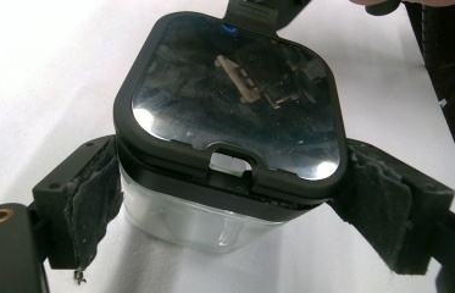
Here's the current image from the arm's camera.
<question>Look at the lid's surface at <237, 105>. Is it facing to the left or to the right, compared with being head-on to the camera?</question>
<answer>Right.</answer>
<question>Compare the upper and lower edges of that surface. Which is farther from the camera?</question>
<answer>Upper.</answer>
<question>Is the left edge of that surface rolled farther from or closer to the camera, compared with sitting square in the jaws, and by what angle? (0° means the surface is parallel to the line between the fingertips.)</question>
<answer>10° closer.</answer>
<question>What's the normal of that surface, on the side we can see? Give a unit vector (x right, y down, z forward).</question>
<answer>[0.28, -0.48, -0.84]</answer>
